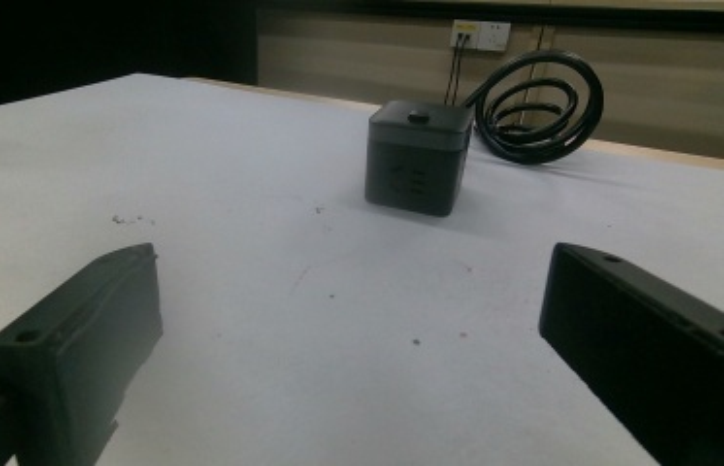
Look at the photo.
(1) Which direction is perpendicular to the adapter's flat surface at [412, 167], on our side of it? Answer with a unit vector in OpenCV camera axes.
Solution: (-0.30, 0.47, -0.83)
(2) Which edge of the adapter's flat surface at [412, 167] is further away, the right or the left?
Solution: left
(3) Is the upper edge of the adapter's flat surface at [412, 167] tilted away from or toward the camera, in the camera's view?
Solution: toward
